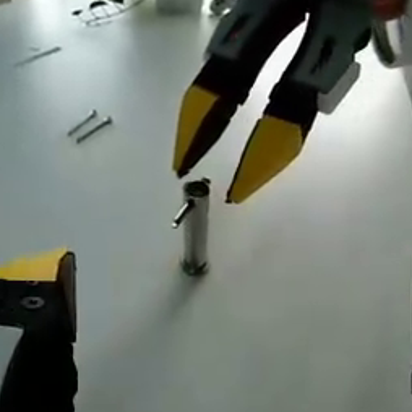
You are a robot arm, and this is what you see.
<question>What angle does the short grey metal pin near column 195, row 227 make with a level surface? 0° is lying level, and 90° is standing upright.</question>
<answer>89°</answer>
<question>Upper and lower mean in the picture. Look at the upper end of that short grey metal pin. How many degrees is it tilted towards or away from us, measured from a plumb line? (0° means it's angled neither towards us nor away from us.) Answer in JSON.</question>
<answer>{"direction": "towards", "degrees": 1}</answer>
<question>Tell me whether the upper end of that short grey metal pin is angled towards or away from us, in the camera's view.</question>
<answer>towards</answer>
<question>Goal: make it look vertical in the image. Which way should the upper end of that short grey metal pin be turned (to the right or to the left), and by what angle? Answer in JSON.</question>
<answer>{"turn": "none", "degrees": 0}</answer>
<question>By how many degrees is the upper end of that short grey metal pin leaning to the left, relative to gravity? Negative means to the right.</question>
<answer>1</answer>
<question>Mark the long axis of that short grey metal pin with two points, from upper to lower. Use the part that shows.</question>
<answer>column 195, row 178 and column 195, row 275</answer>
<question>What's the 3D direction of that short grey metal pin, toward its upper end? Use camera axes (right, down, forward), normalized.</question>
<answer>(0.03, -0.73, -0.69)</answer>
